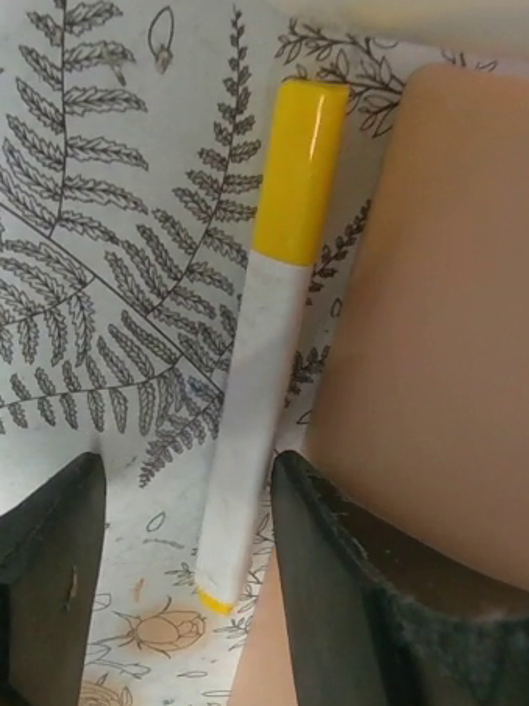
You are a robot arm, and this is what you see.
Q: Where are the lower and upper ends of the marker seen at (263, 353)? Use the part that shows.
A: (211, 611) and (317, 82)
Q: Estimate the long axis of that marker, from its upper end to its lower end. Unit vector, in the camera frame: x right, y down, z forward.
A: [-0.17, 0.88, 0.45]
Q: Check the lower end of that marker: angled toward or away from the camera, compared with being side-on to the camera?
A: away
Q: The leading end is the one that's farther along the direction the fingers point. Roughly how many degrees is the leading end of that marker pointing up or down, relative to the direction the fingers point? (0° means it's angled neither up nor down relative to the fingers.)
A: 70 degrees up
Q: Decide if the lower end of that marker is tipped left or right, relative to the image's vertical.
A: left
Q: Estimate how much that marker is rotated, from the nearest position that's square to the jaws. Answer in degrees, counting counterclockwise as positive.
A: -8
